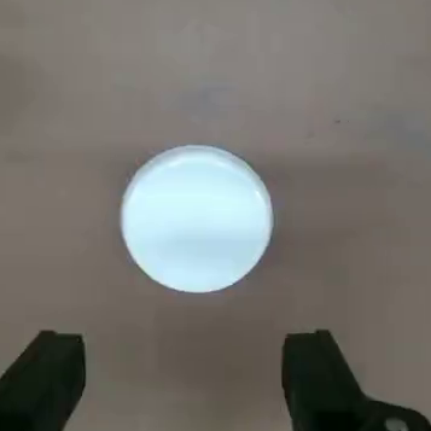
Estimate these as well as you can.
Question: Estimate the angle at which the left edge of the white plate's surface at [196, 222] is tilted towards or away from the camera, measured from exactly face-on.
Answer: away by 2°

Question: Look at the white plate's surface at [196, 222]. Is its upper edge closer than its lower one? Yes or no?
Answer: yes

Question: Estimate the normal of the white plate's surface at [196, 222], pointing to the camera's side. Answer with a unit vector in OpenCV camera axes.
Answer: [0.00, 0.24, -0.97]

